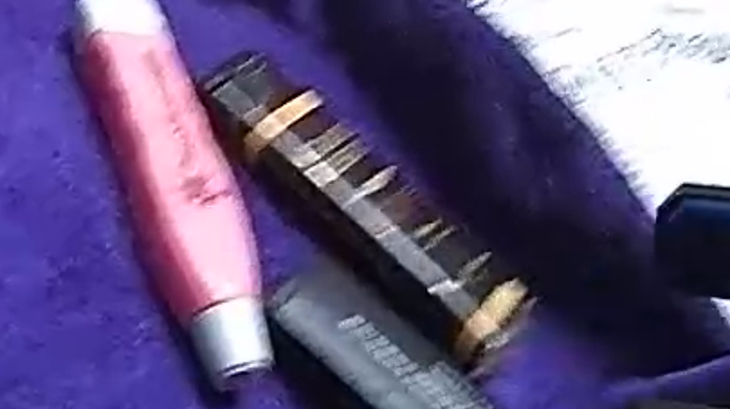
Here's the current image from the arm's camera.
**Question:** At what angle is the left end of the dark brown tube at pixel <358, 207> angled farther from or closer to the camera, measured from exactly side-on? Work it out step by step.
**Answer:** Ends: left <210, 72>; right <499, 348>
Axis, right to left (right, down, forward): x=-0.74, y=-0.66, z=0.12
Result: 7 deg farther from the camera

